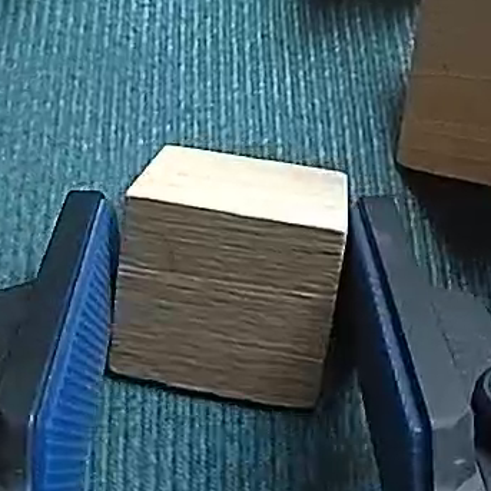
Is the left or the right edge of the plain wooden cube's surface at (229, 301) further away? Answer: The left edge.
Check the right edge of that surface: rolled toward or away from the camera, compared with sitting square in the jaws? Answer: Toward the camera.
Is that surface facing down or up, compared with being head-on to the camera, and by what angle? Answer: 24 degrees down.
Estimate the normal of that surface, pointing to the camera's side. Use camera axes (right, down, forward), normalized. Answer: (-0.14, 0.34, -0.93)
